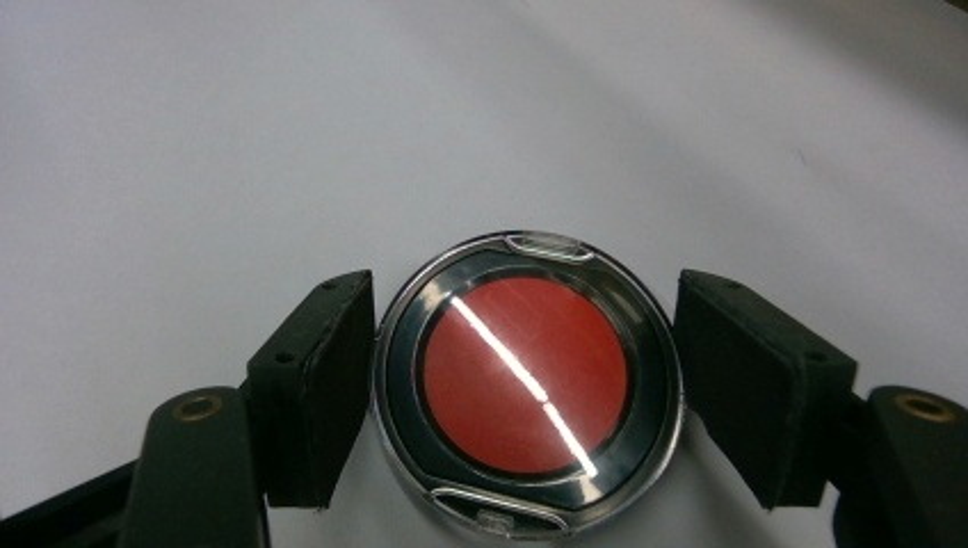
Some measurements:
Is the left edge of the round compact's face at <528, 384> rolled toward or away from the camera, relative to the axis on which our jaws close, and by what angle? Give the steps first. Normal (right, down, forward): (-0.07, -0.43, -0.90)
Line between the fingertips: (1.00, 0.01, 0.01)
Result: 4° away from the camera.
